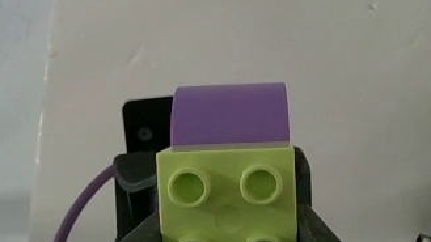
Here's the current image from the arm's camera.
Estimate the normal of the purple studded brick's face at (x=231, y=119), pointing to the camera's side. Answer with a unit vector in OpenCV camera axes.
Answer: (-0.07, -0.56, -0.83)
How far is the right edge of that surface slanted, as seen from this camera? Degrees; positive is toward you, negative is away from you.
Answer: 3
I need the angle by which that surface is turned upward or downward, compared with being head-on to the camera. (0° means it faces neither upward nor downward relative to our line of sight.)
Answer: 34 degrees upward
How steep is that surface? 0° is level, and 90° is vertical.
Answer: 84 degrees
